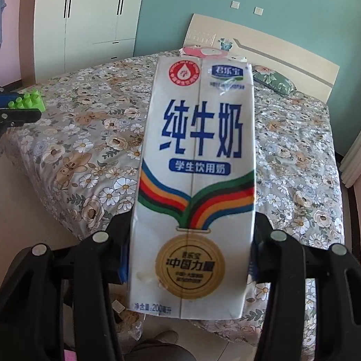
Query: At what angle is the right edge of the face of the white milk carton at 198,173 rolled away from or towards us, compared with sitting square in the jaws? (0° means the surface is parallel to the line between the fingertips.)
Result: Towards by 3 deg.
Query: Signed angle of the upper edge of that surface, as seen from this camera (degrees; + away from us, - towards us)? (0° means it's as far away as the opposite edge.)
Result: 6
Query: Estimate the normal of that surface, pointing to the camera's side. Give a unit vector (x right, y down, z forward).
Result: (-0.09, -0.07, -0.99)
